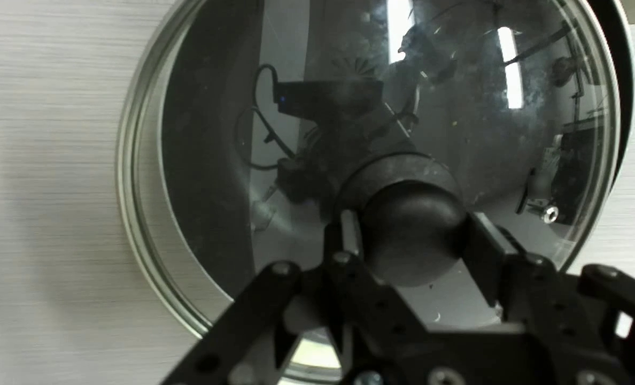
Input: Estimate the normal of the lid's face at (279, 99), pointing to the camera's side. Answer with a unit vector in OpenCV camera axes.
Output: (0.05, 0.31, -0.95)
